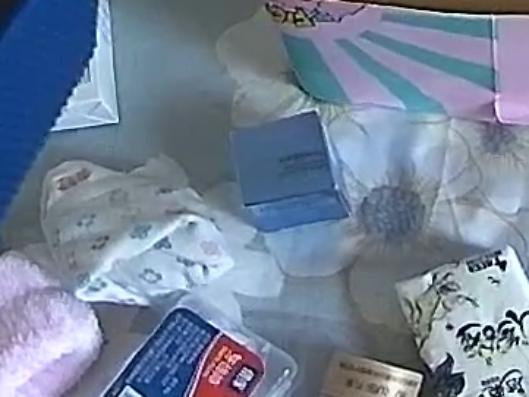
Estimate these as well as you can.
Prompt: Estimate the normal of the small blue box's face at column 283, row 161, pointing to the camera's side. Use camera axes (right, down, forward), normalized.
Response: [-0.20, -0.29, -0.94]

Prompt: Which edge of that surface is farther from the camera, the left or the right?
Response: Left

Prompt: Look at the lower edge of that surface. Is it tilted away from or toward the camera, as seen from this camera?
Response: Toward

